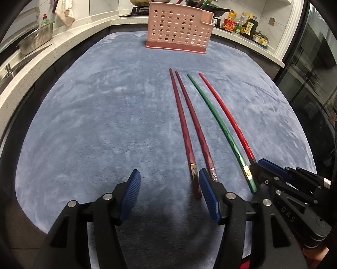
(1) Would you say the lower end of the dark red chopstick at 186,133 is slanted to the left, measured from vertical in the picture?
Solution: Nope
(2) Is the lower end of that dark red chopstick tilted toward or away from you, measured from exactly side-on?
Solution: Toward me
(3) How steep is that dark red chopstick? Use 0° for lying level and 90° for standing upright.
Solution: 0°
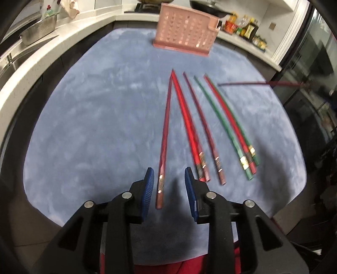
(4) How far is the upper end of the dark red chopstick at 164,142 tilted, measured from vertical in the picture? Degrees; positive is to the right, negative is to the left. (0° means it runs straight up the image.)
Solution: 5
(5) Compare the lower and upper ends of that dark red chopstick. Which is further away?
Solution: The upper end
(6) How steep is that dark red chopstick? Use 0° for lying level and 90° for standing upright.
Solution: 0°
